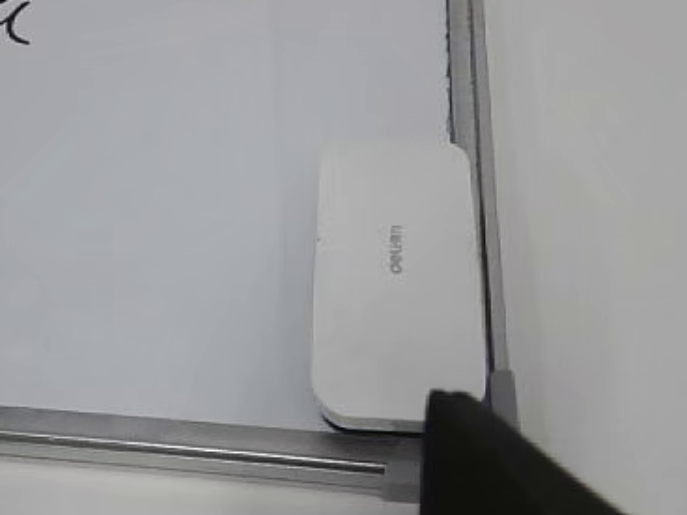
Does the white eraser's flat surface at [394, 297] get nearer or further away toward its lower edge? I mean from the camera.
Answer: Nearer.
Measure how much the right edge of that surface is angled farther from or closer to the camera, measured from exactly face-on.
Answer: Farther by 5°.
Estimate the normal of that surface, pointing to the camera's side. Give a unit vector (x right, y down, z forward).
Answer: [0.02, -0.58, -0.81]
